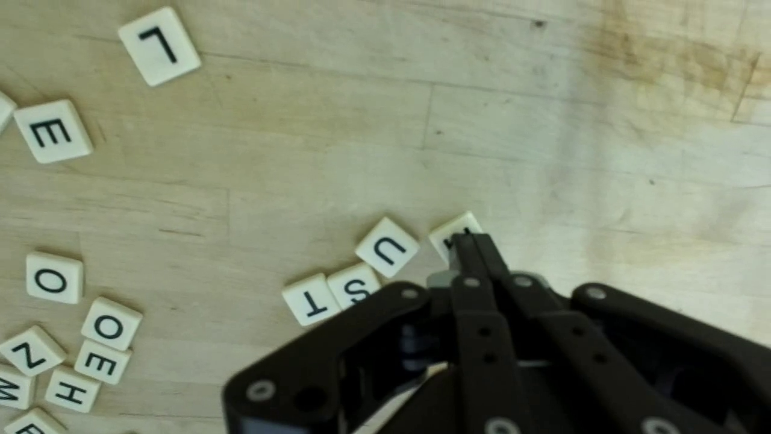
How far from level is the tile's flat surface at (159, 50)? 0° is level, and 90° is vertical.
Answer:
1 deg
